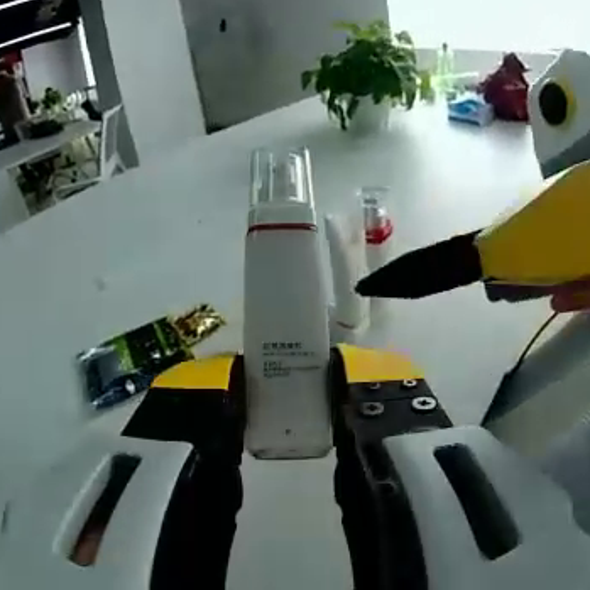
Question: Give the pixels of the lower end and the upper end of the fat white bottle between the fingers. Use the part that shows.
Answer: [290, 458] and [278, 149]

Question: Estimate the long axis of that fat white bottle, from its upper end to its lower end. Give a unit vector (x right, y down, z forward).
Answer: [0.05, 0.93, -0.35]

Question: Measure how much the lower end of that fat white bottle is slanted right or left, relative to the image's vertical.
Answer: 2° right

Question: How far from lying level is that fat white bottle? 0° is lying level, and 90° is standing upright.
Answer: 27°

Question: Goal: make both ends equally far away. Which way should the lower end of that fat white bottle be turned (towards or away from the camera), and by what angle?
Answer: turn it 23° away from the camera

